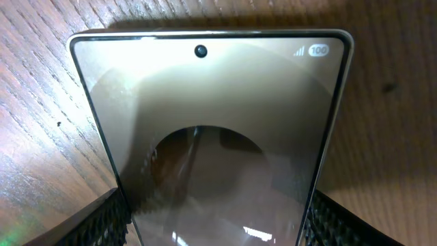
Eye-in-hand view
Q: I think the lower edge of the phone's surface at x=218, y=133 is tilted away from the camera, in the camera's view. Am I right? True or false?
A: True.
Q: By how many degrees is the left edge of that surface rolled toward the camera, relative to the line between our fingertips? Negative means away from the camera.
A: -4
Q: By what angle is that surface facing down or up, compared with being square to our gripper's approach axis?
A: 1° down.
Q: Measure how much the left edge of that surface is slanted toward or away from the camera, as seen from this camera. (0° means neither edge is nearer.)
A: 6° away.
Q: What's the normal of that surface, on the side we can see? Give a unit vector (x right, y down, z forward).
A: x=-0.09, y=0.45, z=-0.89
